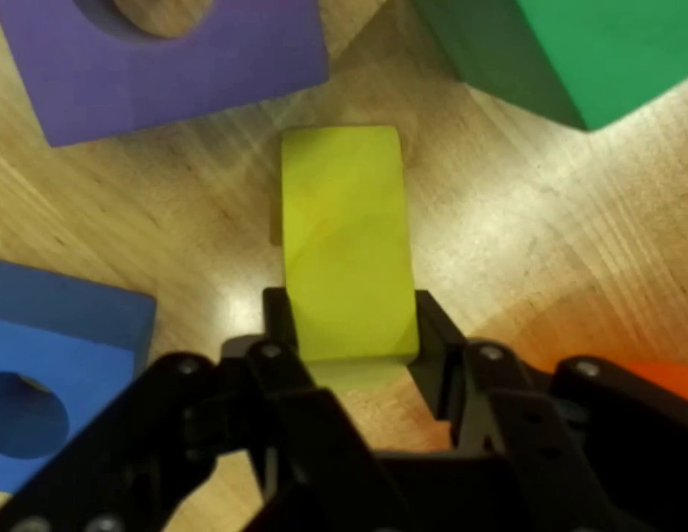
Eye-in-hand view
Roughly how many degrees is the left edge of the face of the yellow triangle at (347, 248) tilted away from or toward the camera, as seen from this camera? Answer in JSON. {"direction": "toward", "degrees": 6}
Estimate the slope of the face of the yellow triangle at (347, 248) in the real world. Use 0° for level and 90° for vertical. 41°
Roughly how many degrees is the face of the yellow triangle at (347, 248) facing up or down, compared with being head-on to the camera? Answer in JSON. {"direction": "up", "degrees": 19}
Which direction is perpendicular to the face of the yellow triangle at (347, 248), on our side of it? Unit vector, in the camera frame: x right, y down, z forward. [0.09, -0.29, -0.95]
